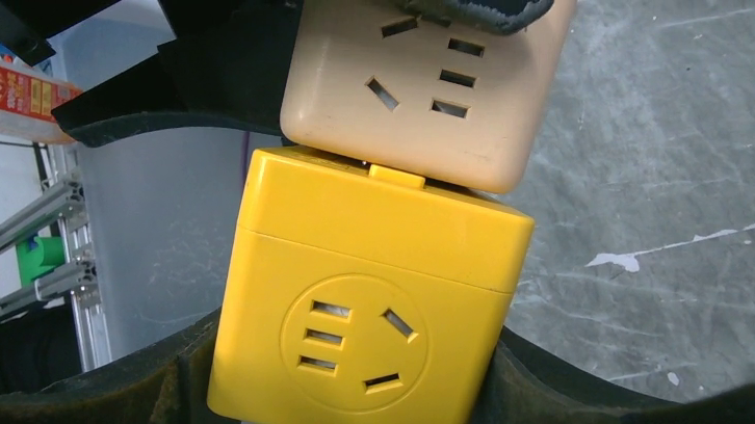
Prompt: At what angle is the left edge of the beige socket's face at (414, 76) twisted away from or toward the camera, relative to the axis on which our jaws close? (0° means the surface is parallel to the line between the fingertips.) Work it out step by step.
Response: Normal (right, down, forward): (-0.04, 0.11, -0.99)
Line between the fingertips: (1.00, 0.00, 0.01)
Result: away from the camera by 3 degrees

